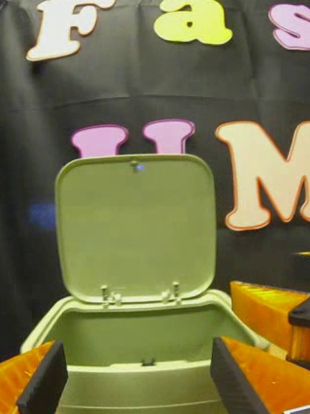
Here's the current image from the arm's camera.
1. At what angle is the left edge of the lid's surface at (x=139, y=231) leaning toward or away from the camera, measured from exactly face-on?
5° toward
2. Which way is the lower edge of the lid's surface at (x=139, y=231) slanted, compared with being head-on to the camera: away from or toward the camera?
away
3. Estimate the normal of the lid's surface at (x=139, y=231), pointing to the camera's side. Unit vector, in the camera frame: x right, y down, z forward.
x=0.13, y=0.15, z=-0.98
